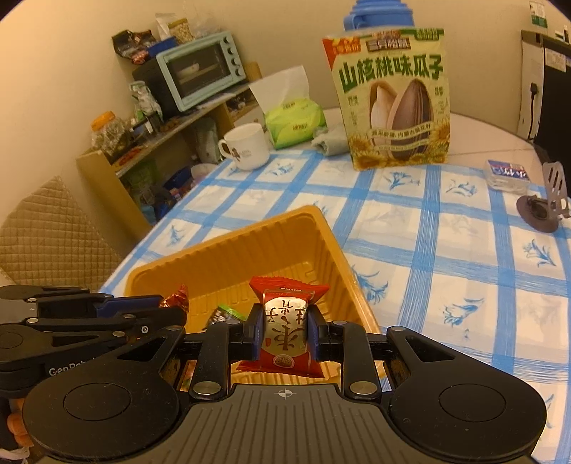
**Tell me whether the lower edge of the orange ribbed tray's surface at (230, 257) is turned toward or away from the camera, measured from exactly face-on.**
Away

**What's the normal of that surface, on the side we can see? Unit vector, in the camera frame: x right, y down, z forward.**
(0.12, 0.41, -0.90)

